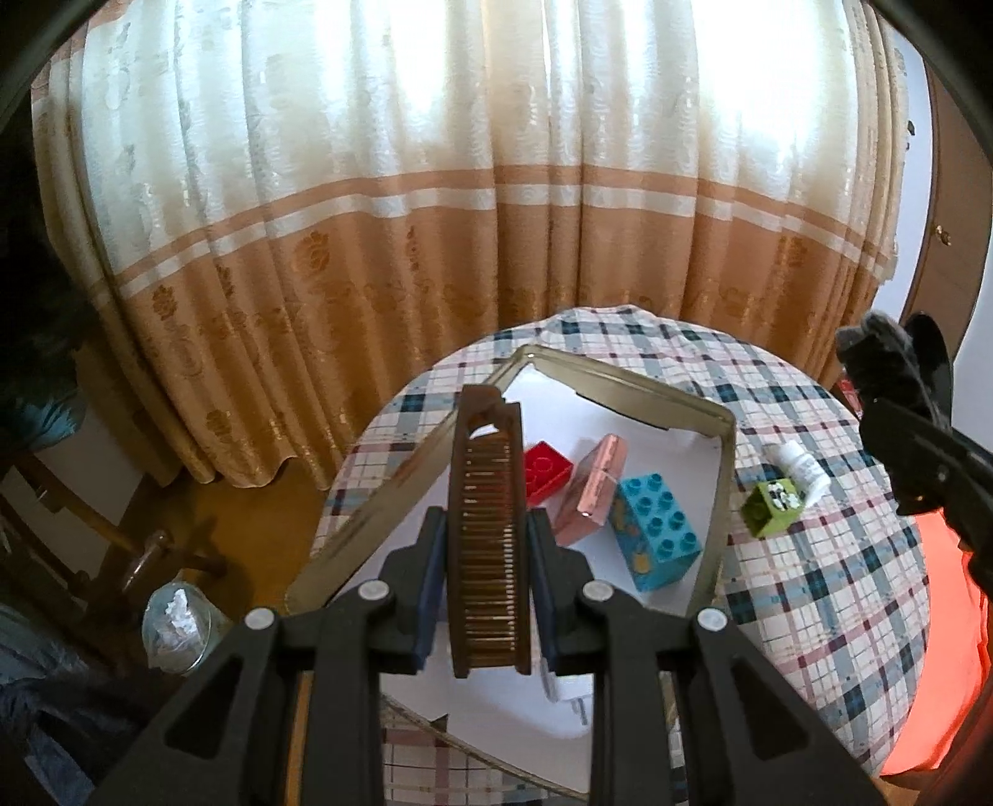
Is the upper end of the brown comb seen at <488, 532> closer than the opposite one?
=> no
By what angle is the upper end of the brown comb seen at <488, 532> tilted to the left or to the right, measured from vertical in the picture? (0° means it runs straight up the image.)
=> 0 deg
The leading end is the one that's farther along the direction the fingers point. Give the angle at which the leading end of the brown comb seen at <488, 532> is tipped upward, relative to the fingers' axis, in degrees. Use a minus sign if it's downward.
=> 43
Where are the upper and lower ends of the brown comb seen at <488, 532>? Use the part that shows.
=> <488, 384> and <488, 678>
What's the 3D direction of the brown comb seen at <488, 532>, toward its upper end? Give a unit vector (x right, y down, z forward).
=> x=-0.01, y=-0.82, z=0.57
